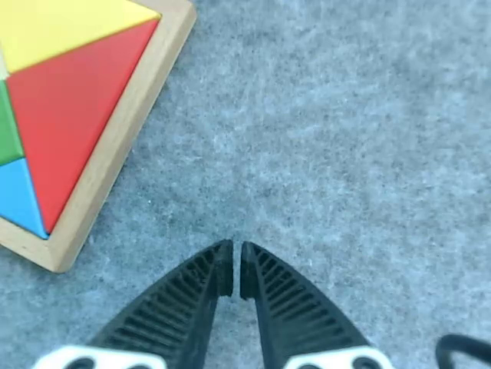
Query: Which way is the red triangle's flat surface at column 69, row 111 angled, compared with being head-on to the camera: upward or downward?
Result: up
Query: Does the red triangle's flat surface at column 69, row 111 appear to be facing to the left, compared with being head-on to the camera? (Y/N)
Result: Y
